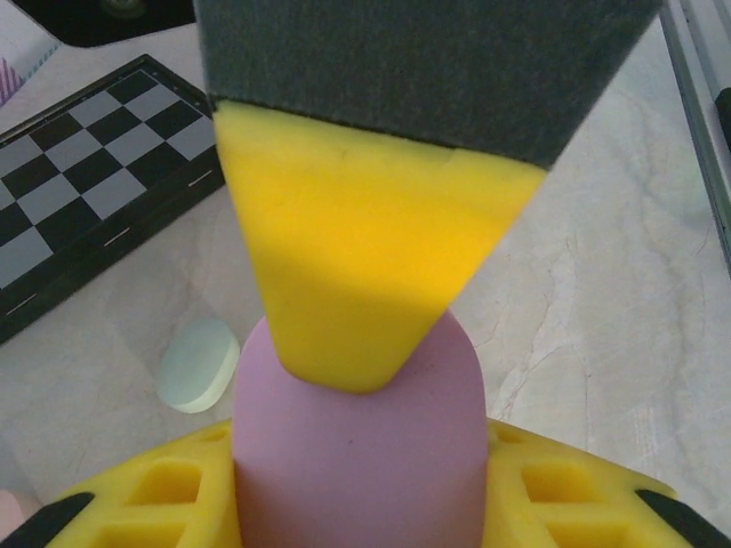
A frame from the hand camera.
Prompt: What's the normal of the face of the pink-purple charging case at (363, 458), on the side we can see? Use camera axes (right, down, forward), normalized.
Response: [0.00, -0.32, -0.95]

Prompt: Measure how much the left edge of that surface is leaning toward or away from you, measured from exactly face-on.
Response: 0°

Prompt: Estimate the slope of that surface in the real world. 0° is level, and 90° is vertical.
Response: 16°

